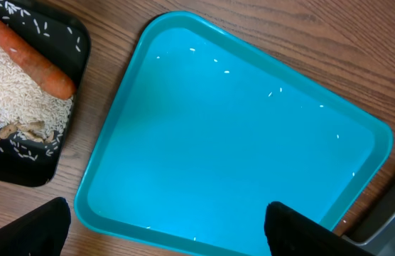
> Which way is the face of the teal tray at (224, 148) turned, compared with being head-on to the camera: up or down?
down
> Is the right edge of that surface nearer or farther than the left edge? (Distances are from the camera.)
farther
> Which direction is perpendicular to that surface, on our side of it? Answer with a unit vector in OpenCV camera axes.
[0.27, 0.32, -0.91]
